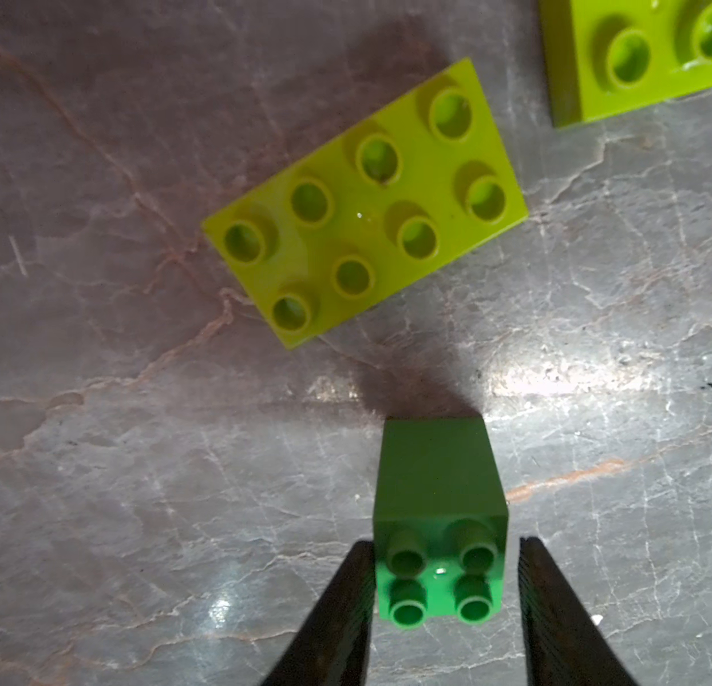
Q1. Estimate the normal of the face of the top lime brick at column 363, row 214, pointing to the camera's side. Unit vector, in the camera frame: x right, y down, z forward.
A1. (-0.13, 0.38, -0.91)

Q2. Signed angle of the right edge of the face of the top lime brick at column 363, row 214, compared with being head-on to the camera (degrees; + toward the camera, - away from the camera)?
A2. 7

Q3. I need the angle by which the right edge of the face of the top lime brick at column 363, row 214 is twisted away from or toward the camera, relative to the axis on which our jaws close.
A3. Away from the camera by 5 degrees

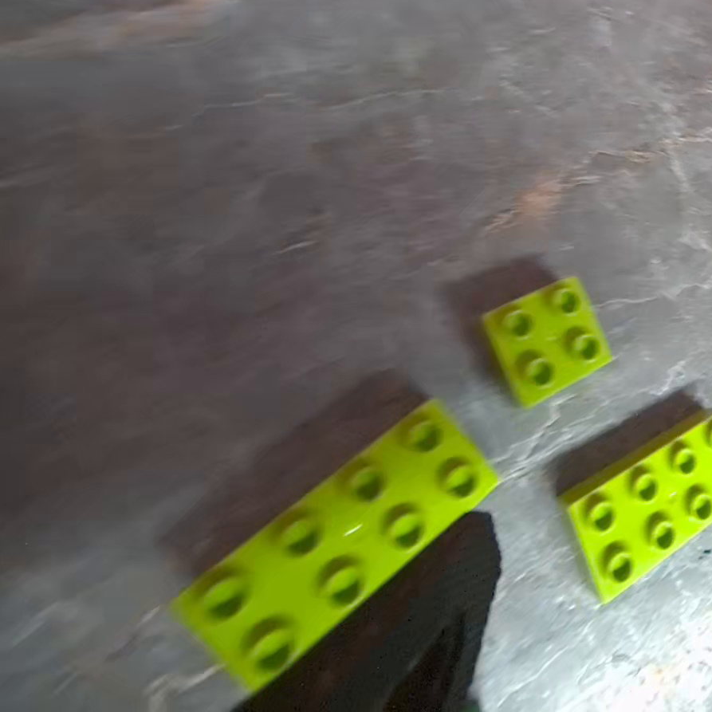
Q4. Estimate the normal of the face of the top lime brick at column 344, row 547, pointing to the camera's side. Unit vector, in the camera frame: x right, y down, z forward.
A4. (-0.06, -0.09, -0.99)

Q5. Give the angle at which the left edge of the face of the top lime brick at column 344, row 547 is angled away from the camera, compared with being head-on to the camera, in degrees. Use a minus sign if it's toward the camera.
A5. 3

